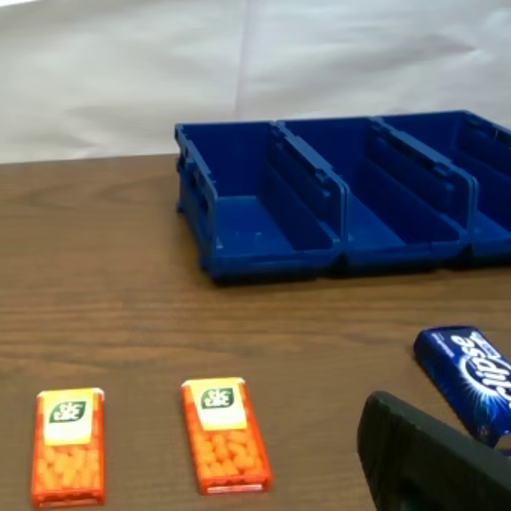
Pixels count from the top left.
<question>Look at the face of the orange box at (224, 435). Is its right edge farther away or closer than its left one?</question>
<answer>farther away</answer>
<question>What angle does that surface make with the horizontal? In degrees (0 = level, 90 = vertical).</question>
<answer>4°</answer>
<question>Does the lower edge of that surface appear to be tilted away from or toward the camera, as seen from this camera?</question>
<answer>toward</answer>
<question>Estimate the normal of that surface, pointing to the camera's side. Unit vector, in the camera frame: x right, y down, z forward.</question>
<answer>x=0.14, y=-0.78, z=-0.61</answer>
